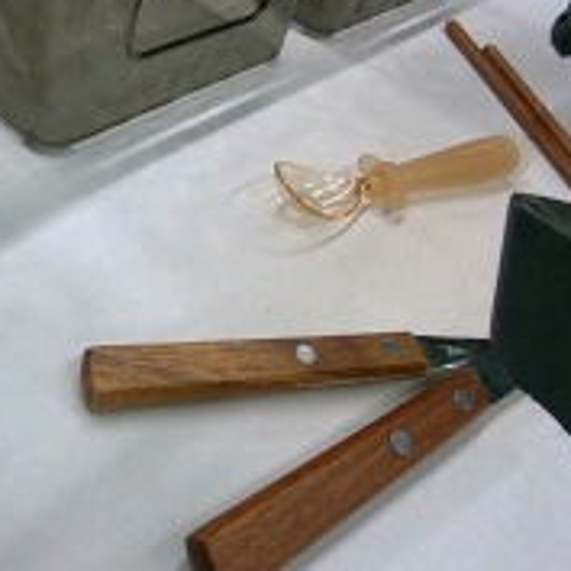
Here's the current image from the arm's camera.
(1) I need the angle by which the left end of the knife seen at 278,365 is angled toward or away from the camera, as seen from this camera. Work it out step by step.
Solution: Ends: left 81,381; right 486,347
Axis, right to left (right, down, forward): [-0.92, 0.05, -0.40]
Result: 24° toward.
